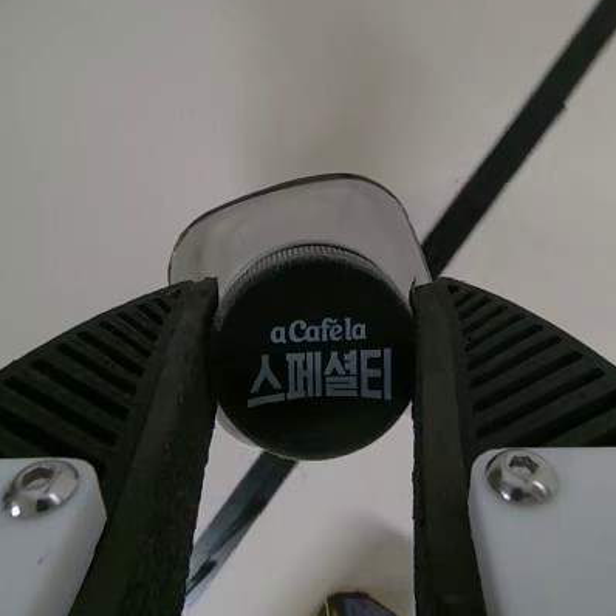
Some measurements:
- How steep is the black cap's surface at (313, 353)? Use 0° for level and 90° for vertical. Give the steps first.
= Normal (right, down, forward): x=-0.02, y=0.20, z=-0.98
Up: x=0.05, y=0.09, z=-0.99
Result: 8°
